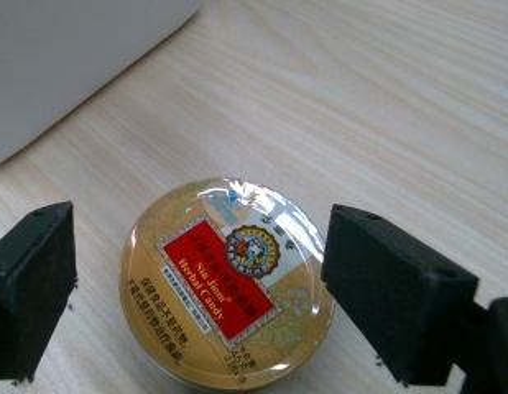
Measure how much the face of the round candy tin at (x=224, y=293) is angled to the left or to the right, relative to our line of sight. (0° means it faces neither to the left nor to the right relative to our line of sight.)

5 degrees right

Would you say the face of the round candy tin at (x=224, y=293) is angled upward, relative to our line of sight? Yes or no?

yes

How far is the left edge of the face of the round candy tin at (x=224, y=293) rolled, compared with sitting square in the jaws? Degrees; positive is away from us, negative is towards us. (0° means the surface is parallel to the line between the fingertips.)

5

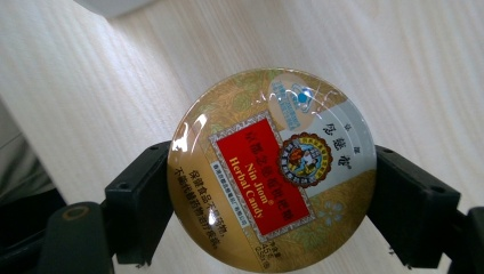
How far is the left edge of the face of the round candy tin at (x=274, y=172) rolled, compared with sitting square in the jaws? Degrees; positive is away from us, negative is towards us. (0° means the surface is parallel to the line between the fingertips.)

0

